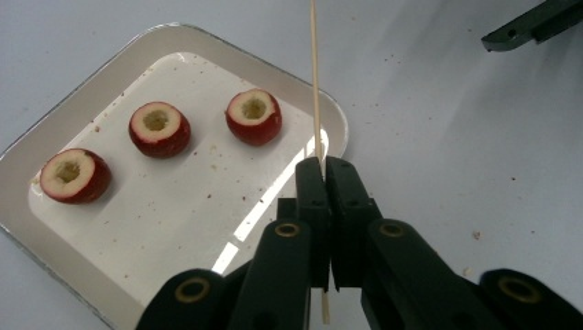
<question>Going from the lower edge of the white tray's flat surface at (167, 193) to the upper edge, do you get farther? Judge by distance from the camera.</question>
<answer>Yes.</answer>
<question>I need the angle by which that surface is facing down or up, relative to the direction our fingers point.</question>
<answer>Up by 41°.</answer>
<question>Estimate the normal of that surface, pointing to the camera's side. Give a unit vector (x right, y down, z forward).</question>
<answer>[-0.01, -0.40, -0.92]</answer>
